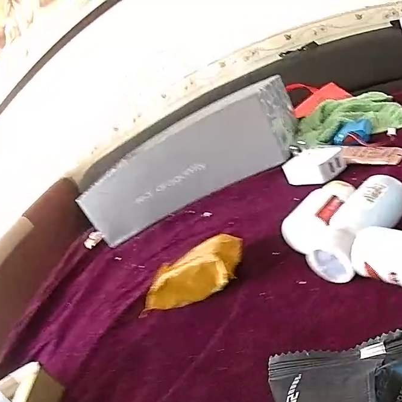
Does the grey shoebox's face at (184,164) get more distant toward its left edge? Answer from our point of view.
yes
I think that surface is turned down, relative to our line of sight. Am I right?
yes
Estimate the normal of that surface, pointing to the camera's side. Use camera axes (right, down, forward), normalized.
[-0.25, 0.44, -0.86]
